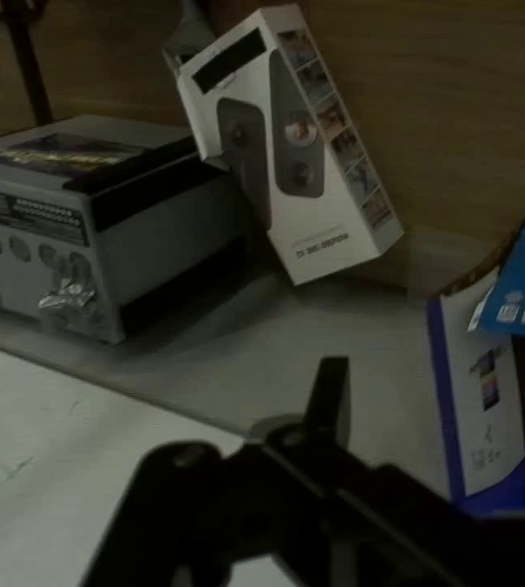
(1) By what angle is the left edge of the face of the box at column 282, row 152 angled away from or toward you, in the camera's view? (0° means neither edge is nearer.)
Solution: 34° away from me.
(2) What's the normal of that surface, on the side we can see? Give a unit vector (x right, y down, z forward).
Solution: x=-0.55, y=0.43, z=-0.71
